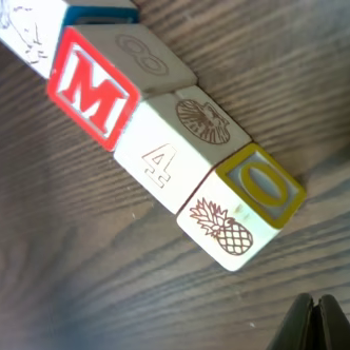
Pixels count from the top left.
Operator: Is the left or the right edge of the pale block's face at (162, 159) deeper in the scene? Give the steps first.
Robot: Normal (right, down, forward): [-0.60, 0.36, -0.72]
Result: The left edge.
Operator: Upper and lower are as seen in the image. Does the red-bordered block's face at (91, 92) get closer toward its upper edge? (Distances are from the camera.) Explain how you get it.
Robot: Normal (right, down, forward): [-0.61, 0.38, -0.70]
Result: Yes.
